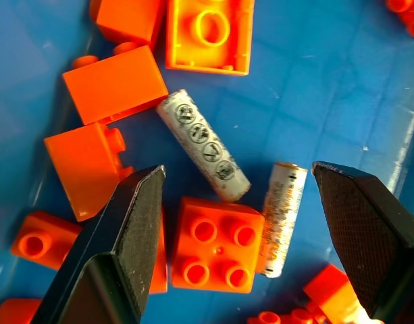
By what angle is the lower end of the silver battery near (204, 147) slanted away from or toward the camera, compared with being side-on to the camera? 4 degrees away
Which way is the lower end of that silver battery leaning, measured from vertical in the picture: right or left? right
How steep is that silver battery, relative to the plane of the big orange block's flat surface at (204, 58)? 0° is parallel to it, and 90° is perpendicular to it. 8 degrees
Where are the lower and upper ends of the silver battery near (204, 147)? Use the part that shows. (241, 197) and (167, 96)
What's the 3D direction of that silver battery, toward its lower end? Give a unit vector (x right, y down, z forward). [0.59, 0.80, 0.12]
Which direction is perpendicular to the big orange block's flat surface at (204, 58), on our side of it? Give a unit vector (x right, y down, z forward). [0.17, 0.20, -0.97]
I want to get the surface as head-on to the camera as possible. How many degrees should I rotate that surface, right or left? turn it 9 degrees left
